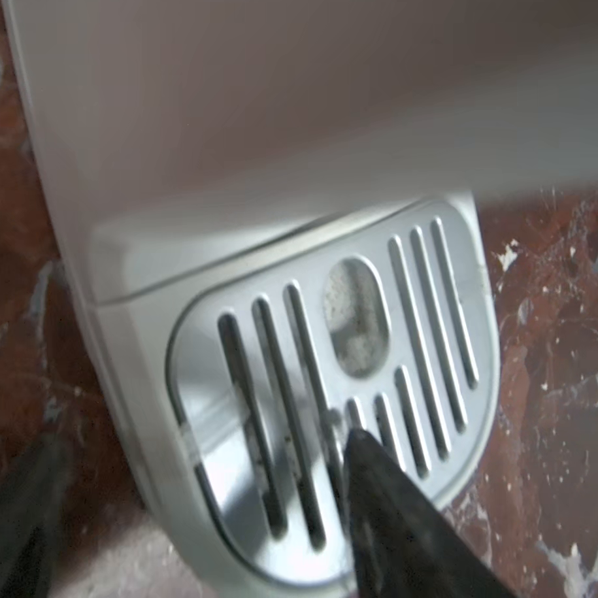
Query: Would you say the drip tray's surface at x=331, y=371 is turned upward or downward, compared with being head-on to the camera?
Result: down
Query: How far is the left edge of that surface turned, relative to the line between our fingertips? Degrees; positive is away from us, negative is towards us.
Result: -25
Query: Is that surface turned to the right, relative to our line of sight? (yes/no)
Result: yes
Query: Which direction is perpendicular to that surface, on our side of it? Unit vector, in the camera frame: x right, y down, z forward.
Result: [0.61, 0.08, -0.79]
